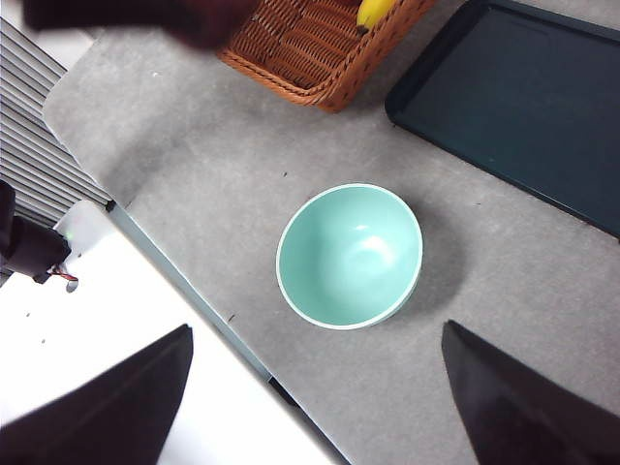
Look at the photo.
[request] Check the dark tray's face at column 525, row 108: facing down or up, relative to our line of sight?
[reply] up
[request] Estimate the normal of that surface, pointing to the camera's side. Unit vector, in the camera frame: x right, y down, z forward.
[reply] x=-0.40, y=-0.37, z=-0.84
